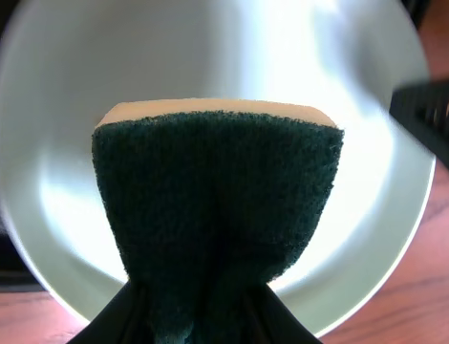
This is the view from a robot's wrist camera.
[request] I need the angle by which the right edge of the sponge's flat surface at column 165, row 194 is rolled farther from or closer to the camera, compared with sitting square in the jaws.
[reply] 0°.
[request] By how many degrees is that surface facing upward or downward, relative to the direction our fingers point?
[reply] 9° up.
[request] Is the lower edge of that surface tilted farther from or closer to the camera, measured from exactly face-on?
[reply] Farther.
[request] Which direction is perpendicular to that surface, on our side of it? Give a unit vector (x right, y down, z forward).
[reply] [0.09, 0.29, -0.95]
